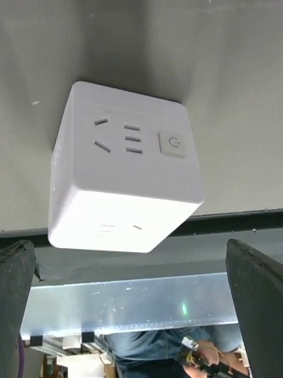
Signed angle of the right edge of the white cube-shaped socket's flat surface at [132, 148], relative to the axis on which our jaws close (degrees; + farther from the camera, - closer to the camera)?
21
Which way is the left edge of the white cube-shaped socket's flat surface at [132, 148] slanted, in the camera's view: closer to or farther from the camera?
closer
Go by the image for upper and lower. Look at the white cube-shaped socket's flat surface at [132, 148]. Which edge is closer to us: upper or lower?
lower
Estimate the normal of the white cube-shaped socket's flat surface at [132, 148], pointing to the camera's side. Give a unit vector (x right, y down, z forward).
x=0.37, y=-0.47, z=-0.80
